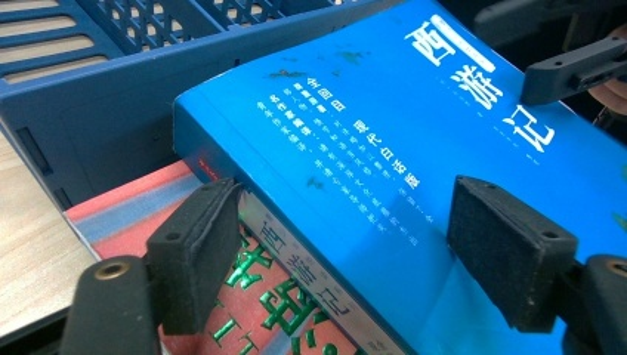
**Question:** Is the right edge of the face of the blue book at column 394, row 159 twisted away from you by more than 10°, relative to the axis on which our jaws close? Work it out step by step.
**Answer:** Normal (right, down, forward): [0.32, -0.49, -0.81]
Line between the fingertips: [1.00, 0.00, 0.00]
Result: Yes.

